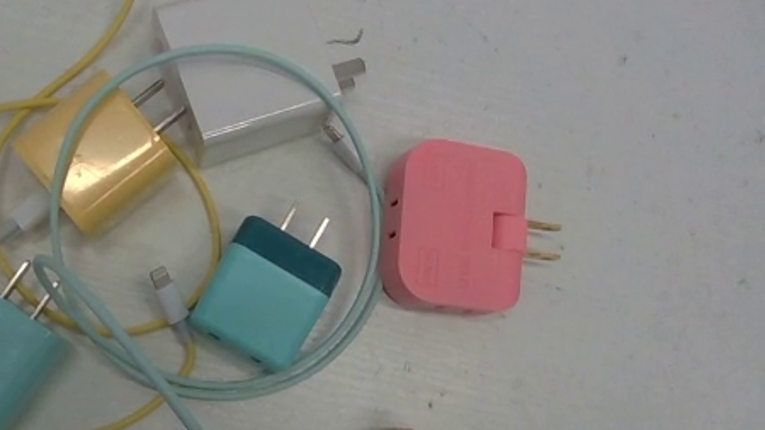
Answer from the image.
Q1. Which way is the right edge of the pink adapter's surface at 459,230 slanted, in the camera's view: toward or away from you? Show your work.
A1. Normal (right, down, forward): [0.40, -0.23, -0.89]
Result: Away

